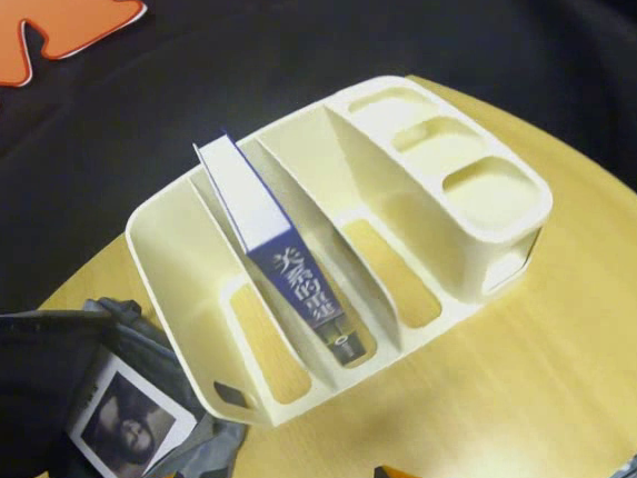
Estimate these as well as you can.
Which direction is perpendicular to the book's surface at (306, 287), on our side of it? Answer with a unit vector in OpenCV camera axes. (0.41, 0.61, -0.68)
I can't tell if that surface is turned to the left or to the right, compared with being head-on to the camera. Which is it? To the right.
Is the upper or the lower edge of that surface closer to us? The upper edge.
